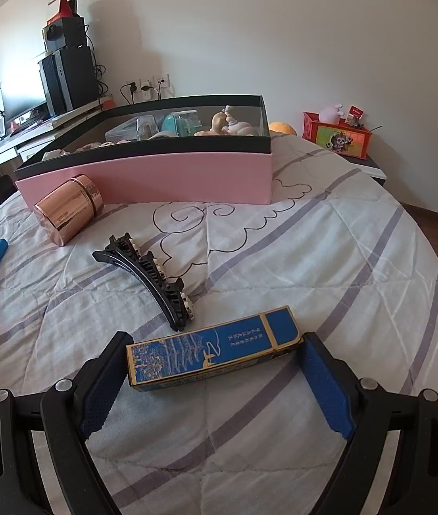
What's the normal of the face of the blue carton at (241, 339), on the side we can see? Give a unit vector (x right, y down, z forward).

x=0.04, y=-0.65, z=-0.76

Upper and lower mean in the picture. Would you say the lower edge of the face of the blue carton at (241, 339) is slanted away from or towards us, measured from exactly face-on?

towards

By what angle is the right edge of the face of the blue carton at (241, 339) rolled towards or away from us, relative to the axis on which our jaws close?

1° away

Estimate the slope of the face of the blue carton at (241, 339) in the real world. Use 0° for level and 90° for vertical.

7°

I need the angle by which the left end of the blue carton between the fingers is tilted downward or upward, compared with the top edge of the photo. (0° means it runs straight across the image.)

16° down

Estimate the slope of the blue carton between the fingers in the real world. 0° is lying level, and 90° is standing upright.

2°

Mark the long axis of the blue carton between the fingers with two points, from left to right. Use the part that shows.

(127, 372) and (297, 323)

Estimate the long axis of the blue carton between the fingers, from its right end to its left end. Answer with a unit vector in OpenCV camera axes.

x=-0.95, y=0.23, z=-0.21

